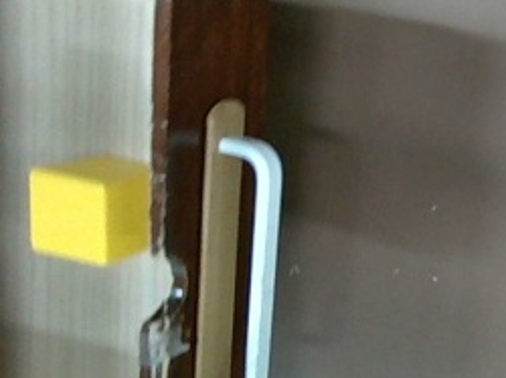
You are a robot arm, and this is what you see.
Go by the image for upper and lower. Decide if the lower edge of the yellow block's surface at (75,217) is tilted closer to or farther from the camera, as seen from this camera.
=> farther
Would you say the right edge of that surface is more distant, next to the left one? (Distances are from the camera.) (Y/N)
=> N
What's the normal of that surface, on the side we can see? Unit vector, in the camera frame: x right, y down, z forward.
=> (-0.59, 0.21, -0.78)
